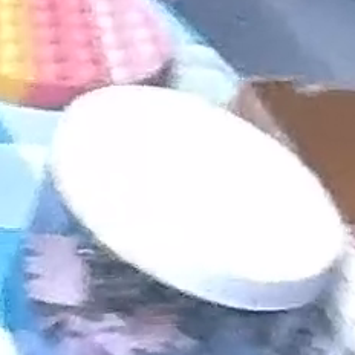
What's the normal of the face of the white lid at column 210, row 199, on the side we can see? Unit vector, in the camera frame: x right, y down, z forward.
[0.37, -0.79, -0.49]

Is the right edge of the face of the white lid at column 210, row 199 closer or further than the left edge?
Further

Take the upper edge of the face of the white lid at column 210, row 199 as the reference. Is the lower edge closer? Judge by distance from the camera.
Yes

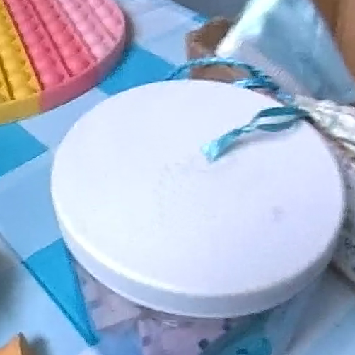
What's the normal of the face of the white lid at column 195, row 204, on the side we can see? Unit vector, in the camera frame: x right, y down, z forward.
[0.03, -0.69, -0.72]

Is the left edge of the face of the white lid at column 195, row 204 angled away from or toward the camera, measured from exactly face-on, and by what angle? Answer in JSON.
{"direction": "toward", "degrees": 5}

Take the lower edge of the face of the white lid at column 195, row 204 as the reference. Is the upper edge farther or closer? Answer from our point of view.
Farther

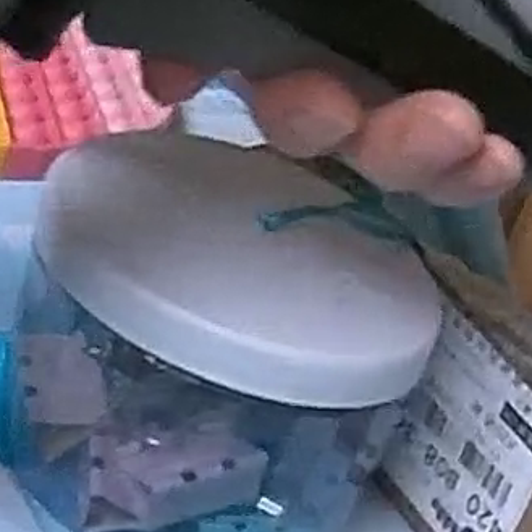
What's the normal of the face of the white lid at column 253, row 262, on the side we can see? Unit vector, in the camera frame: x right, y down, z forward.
[0.32, -0.81, -0.49]

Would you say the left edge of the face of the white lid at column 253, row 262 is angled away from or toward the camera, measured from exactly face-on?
Toward

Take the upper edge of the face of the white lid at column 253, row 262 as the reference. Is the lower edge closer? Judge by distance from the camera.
Yes

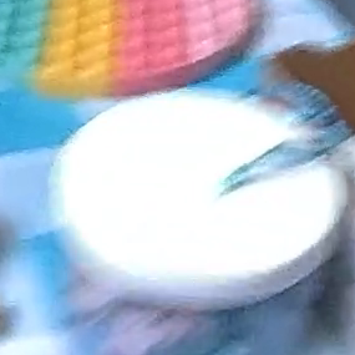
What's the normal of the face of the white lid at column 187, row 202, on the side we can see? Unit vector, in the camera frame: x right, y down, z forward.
[0.07, -0.75, -0.66]

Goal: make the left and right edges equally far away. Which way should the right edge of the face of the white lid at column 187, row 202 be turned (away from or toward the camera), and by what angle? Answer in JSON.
{"turn": "toward", "degrees": 7}

